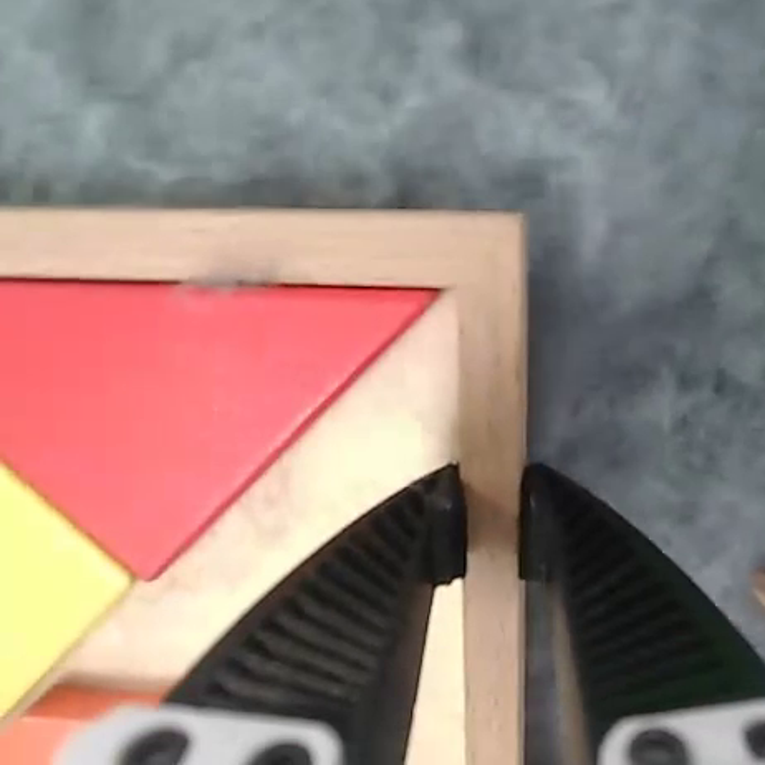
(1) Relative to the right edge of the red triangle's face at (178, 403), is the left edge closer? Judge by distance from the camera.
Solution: no
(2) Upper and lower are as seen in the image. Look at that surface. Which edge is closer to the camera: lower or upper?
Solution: the upper edge
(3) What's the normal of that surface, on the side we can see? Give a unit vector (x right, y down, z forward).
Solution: [-0.23, 0.28, -0.93]
